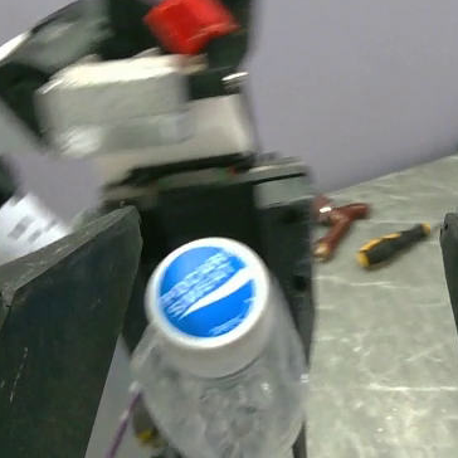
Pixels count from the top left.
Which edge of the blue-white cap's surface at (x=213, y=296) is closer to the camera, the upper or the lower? The lower edge.
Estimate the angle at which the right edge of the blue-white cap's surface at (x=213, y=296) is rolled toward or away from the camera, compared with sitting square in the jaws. 1 degree toward the camera.
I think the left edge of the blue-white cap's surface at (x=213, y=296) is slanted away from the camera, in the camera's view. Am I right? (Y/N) Y
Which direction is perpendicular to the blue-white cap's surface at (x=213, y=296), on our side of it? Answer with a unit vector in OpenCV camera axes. [-0.15, -0.41, -0.90]
